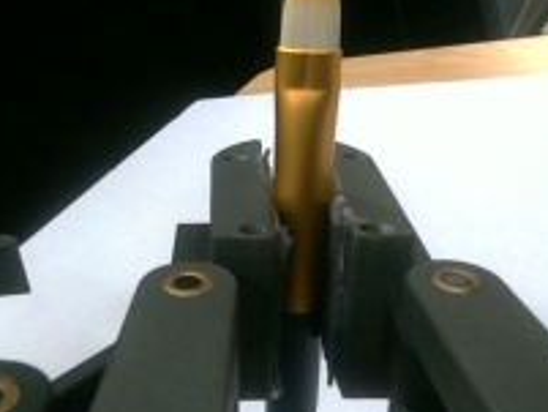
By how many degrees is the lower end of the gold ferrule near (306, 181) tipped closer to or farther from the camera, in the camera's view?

farther by 5°

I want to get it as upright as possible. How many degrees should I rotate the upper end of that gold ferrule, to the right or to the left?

turn it left by 27°

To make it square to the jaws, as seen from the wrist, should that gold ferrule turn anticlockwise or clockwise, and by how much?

0°

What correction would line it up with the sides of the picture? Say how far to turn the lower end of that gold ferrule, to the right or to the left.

turn it right by 1°

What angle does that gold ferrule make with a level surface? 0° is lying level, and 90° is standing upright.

57°

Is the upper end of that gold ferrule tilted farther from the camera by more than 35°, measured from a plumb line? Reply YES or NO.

NO

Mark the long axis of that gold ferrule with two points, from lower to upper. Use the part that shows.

(304, 312) and (308, 47)

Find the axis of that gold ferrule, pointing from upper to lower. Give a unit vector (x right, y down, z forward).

[-0.01, 0.99, 0.13]

